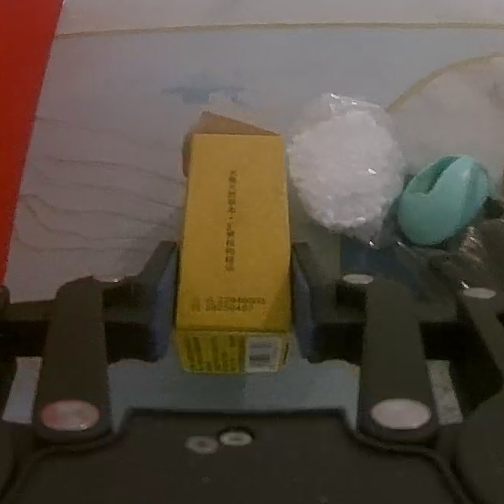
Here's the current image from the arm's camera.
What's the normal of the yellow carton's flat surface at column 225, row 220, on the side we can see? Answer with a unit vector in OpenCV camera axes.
[0.03, -0.52, -0.85]
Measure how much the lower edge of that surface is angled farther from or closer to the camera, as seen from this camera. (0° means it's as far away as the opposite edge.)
35° closer to the camera
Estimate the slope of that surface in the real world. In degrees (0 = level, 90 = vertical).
6°
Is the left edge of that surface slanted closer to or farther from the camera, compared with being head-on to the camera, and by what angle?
0°
